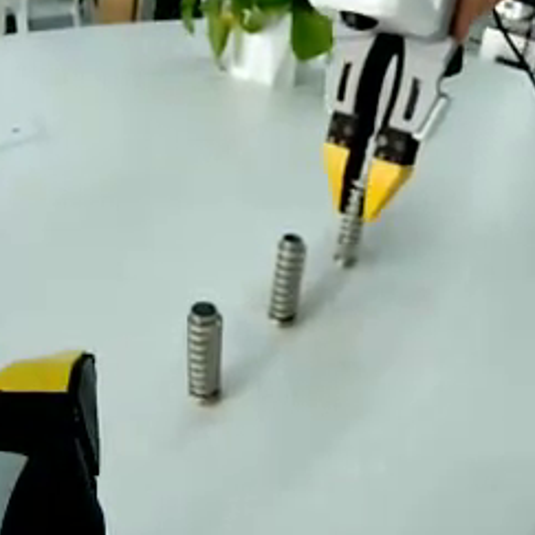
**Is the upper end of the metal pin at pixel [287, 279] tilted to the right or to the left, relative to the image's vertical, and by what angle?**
Right by 8°.

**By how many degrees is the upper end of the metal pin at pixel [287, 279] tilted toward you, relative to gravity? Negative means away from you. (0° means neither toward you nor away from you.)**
1

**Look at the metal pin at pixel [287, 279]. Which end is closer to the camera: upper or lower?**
Upper.

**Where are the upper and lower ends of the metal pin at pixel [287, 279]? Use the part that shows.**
[294, 234] and [282, 324]

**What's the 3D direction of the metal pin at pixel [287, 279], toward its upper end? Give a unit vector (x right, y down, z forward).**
[0.09, -0.79, -0.61]

